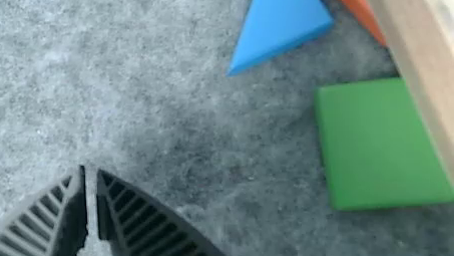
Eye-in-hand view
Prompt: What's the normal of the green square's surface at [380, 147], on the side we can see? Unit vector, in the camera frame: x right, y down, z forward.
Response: (-0.07, -0.07, -0.99)

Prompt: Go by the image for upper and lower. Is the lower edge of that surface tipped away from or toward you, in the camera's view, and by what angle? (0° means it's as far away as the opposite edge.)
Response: 2° toward.

